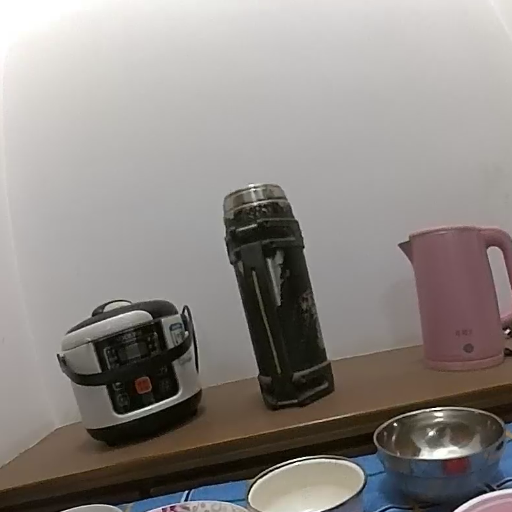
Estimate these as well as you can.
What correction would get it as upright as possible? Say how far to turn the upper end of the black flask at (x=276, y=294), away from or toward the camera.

turn it away from the camera by 1°

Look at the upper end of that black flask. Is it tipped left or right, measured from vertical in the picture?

left

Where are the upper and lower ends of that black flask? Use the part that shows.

(x=250, y=184) and (x=301, y=406)

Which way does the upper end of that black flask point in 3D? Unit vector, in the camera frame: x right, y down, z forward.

x=-0.22, y=-0.97, z=0.13

